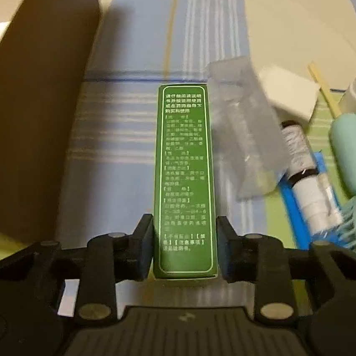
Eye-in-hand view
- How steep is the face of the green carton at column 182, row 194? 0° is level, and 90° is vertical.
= 3 deg.
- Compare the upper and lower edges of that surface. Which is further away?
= The upper edge.
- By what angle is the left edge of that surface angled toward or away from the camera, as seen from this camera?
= Away from the camera by 1 deg.
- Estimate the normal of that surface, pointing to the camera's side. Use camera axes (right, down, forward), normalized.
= x=-0.04, y=-0.40, z=-0.92
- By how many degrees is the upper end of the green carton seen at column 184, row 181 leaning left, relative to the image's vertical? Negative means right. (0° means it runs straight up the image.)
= 0
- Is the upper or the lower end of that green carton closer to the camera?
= The lower end.
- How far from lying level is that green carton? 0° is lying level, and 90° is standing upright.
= 3 deg.
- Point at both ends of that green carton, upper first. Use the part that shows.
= column 184, row 84 and column 185, row 278
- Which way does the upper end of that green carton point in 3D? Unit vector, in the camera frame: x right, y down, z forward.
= x=0.00, y=-0.92, z=0.40
